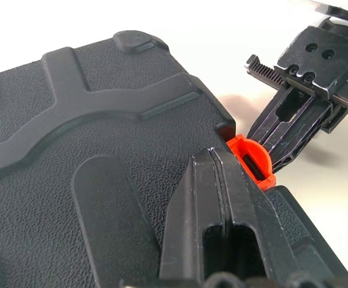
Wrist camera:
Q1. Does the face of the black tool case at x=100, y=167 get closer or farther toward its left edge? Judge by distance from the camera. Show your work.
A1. Normal (right, down, forward): (-0.07, -0.49, -0.87)
Result: farther

